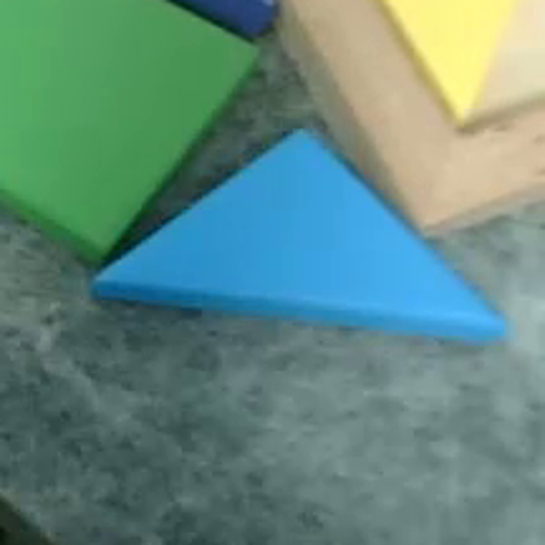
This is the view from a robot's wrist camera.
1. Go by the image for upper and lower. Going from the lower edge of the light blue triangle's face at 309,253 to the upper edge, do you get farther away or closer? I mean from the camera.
Farther away.
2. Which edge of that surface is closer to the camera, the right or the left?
Left.
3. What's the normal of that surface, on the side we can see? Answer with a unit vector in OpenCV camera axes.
(0.27, -0.23, -0.93)
